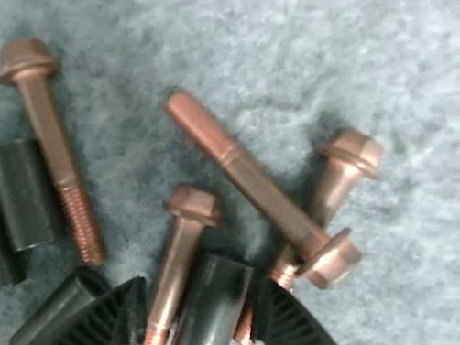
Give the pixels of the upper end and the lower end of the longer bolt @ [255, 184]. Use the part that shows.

[172, 95] and [342, 277]

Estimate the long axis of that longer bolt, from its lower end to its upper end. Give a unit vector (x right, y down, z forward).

[-0.67, -0.73, 0.13]

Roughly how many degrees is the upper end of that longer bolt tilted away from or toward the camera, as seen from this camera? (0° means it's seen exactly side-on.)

away from the camera by 4 deg

